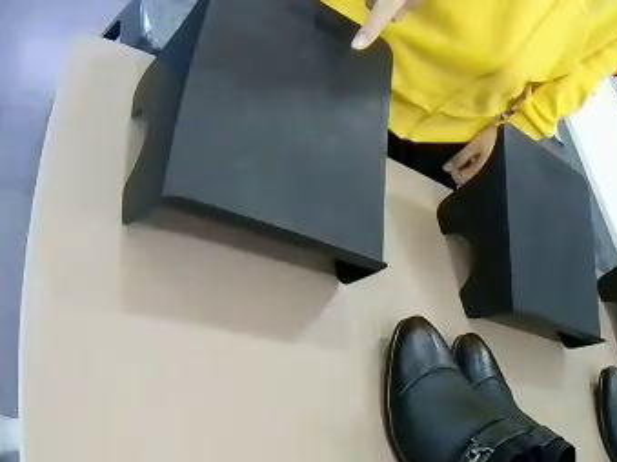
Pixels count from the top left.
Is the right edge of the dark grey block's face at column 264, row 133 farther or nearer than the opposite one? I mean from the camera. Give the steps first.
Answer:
Normal (right, down, forward): (0.62, -0.32, -0.72)
Result: farther
